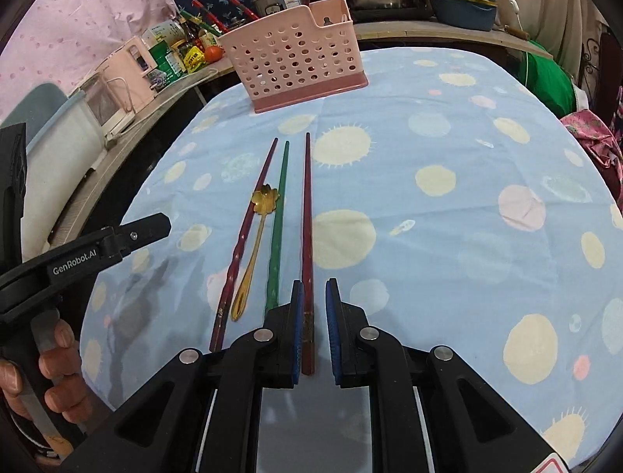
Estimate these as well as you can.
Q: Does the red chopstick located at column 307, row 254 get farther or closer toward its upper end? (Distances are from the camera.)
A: Farther.
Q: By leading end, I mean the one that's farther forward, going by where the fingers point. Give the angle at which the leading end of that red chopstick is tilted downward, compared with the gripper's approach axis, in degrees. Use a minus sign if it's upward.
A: -39
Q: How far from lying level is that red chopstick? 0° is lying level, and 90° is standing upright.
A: 1°.
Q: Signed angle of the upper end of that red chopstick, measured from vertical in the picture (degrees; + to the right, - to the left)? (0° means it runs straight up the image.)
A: -1
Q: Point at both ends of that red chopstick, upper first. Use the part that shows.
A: column 307, row 132 and column 309, row 375
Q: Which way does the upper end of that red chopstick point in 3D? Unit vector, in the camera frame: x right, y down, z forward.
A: (-0.02, -0.82, 0.57)
